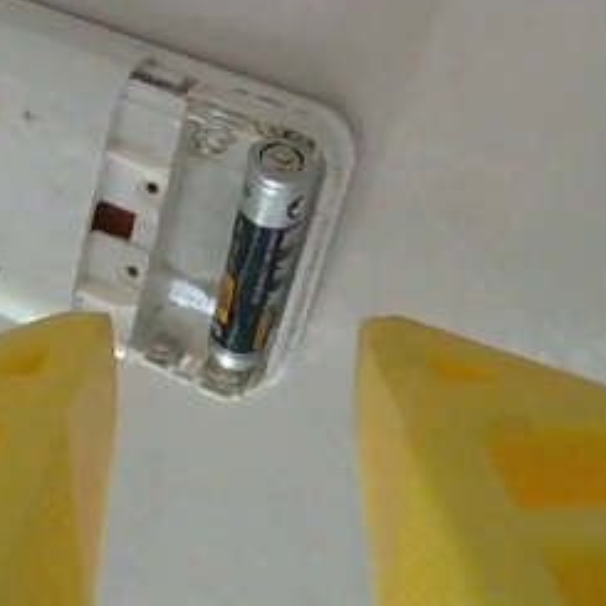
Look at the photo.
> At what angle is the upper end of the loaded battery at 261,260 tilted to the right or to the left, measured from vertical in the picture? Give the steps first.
Ends: upper 295,134; lower 225,392
Result: 15 degrees right.
